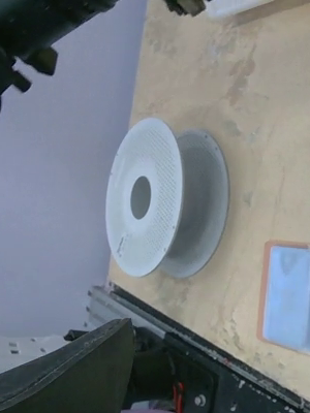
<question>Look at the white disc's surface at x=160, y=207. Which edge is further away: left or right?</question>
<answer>Left</answer>
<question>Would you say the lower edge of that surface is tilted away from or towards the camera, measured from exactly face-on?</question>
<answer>Towards</answer>
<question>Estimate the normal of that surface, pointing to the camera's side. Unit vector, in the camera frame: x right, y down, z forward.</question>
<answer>[-0.87, -0.10, -0.48]</answer>
